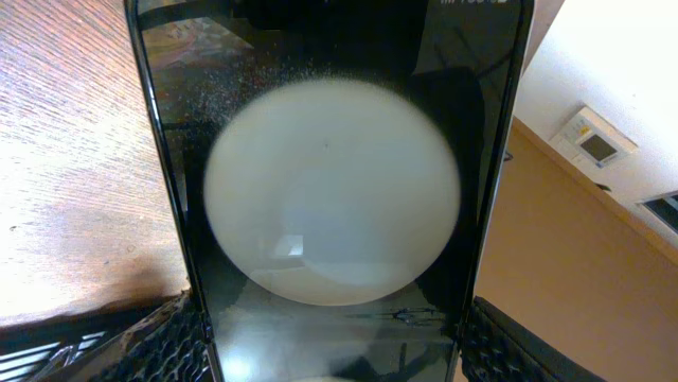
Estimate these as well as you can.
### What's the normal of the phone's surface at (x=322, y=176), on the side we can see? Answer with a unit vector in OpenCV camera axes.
(0.05, 0.39, -0.92)

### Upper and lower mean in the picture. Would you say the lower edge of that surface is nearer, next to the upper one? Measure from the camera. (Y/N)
N

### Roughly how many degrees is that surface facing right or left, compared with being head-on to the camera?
Right by 1°.

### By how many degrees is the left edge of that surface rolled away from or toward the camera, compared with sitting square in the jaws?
Toward the camera by 3°.

